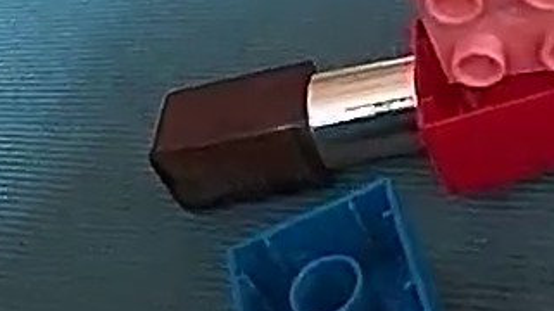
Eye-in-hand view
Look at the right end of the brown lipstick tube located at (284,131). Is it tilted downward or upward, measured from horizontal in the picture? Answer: up
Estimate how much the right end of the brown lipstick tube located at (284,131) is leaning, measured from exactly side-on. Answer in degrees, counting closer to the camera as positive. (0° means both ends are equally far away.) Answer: 19
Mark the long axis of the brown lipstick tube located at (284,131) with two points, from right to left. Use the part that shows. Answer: (420,102) and (150,162)
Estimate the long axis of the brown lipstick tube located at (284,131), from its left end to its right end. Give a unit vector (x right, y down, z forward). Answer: x=0.93, y=-0.18, z=-0.33
